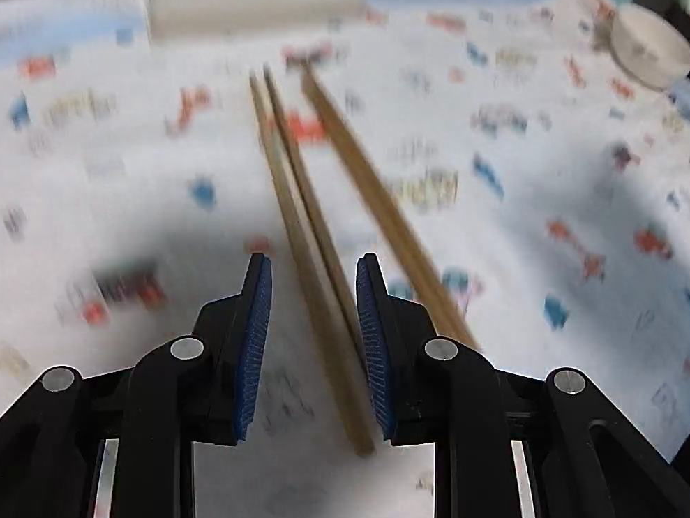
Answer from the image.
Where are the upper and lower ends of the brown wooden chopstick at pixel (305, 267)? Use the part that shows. (250, 75) and (364, 456)
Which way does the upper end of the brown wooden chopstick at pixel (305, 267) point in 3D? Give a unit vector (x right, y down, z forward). x=-0.30, y=-0.85, z=0.43
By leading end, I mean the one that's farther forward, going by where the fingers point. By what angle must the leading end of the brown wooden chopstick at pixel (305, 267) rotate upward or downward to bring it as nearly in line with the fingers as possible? Turn it 33° downward.
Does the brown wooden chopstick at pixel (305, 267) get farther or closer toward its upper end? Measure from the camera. Farther.
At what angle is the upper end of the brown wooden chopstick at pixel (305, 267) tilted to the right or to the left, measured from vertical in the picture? 17° to the left.
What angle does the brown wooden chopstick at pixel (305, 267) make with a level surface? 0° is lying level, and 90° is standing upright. 0°.
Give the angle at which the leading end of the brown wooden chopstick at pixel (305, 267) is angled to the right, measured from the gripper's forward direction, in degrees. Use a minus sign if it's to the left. -18
